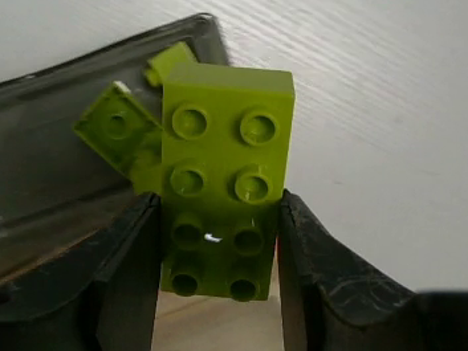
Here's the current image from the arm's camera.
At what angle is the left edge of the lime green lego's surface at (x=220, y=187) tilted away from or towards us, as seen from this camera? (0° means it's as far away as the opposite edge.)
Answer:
6° away from us
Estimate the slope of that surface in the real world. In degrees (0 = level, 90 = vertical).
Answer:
19°
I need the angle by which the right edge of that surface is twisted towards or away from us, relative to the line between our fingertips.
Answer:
3° towards us
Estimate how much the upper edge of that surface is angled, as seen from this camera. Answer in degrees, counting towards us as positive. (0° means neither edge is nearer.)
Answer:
26
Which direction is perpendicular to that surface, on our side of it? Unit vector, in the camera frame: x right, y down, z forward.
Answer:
[-0.07, 0.42, -0.90]
